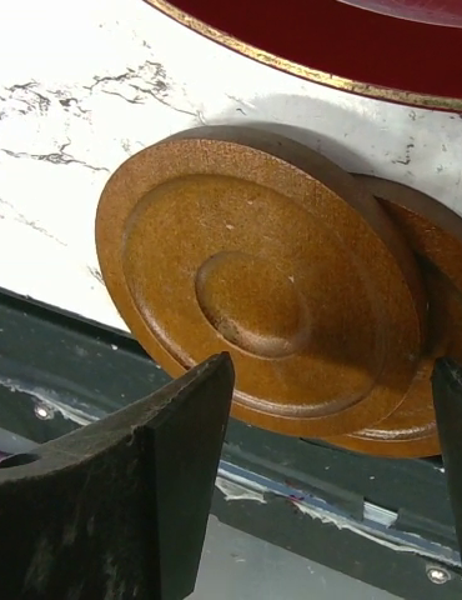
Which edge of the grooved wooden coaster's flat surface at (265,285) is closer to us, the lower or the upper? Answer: The upper edge
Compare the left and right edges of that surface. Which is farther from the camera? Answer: The left edge
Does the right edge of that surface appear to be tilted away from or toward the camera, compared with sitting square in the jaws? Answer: Toward the camera
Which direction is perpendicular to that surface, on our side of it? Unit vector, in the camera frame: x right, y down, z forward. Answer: x=-0.51, y=0.56, z=-0.65
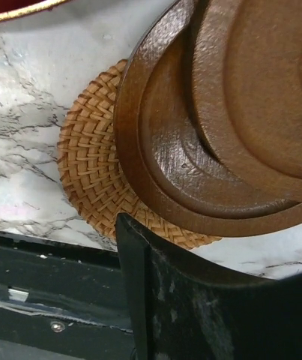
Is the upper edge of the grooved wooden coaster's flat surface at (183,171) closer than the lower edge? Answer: Yes
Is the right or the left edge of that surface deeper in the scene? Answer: The right edge
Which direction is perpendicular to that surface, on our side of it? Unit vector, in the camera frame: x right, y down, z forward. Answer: x=0.12, y=0.44, z=-0.89
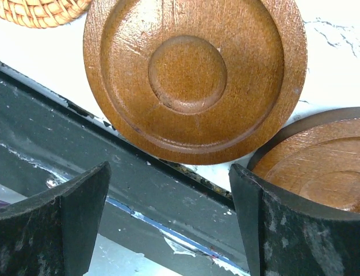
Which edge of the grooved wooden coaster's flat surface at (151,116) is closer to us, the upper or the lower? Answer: The upper edge
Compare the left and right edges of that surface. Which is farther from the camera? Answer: The left edge
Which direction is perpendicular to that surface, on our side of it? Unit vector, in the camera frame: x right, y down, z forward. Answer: x=-0.22, y=0.51, z=-0.83
